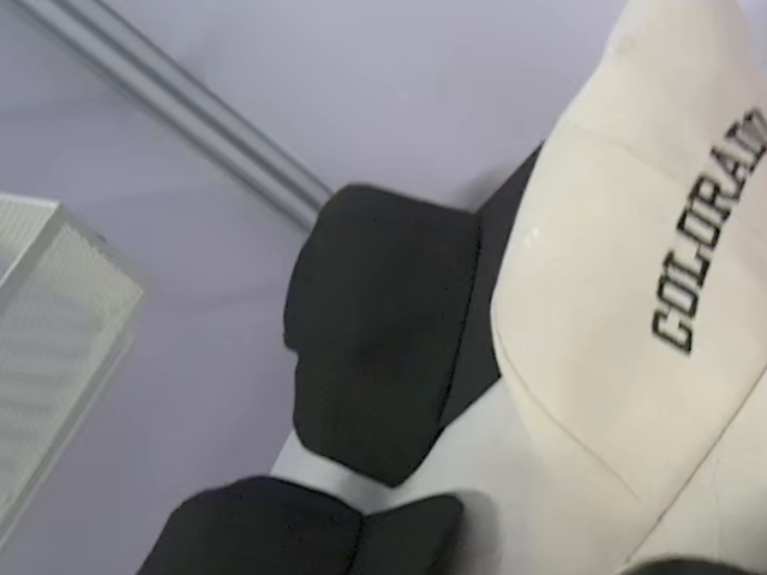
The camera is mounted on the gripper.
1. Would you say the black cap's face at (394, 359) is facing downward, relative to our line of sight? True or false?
False
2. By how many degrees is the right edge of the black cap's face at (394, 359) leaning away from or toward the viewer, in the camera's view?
Toward the viewer by 7 deg
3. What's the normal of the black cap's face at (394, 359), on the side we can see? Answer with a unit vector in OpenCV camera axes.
x=-0.12, y=-0.34, z=-0.93
